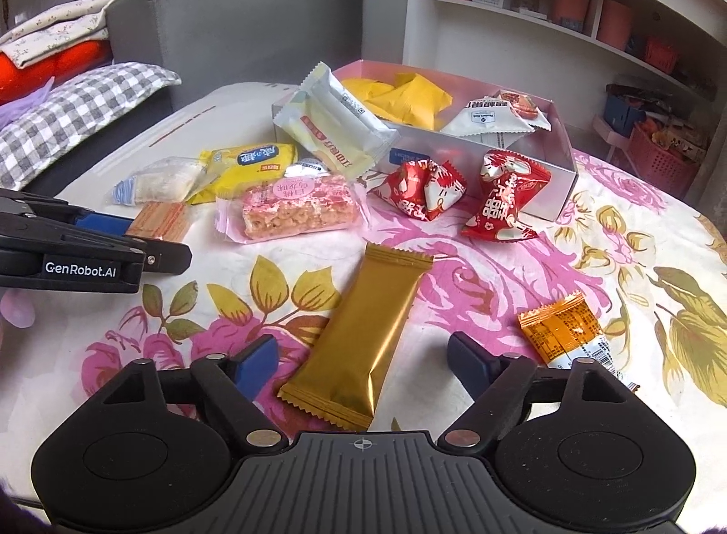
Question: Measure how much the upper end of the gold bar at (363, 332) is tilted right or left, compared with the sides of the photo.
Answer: Right by 23 degrees.

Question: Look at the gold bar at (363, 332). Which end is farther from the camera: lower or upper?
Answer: The upper end.

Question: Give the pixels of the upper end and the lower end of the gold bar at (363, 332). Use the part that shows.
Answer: (401, 240) and (325, 422)

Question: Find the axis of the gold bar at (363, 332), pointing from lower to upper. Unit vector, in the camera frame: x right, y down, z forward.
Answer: [0.33, -0.69, 0.65]

